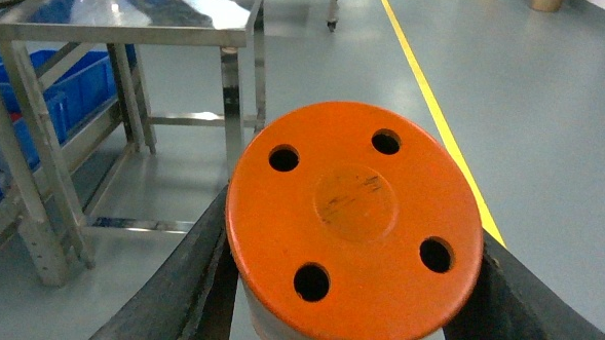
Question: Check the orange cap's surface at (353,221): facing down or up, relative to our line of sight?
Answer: up

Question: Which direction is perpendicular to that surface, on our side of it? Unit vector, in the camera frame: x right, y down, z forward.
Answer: (0.02, -0.28, -0.96)

